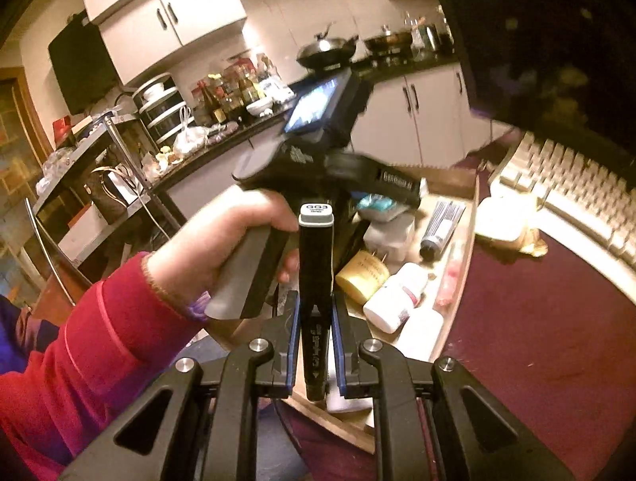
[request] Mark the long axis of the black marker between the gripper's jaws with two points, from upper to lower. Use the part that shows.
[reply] (x=316, y=202) and (x=316, y=400)
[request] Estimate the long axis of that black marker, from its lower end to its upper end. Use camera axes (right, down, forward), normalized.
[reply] x=0.00, y=-0.93, z=-0.37
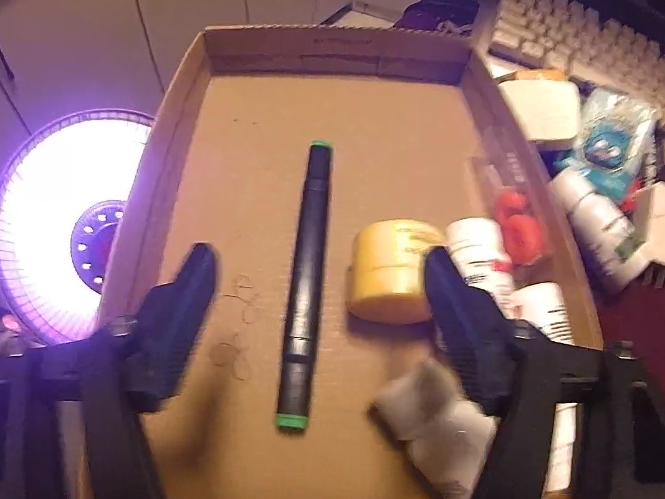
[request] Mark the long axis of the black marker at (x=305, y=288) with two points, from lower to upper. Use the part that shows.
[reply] (x=290, y=434) and (x=321, y=141)
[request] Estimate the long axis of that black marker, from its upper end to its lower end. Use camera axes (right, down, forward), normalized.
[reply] x=-0.06, y=0.89, z=-0.46
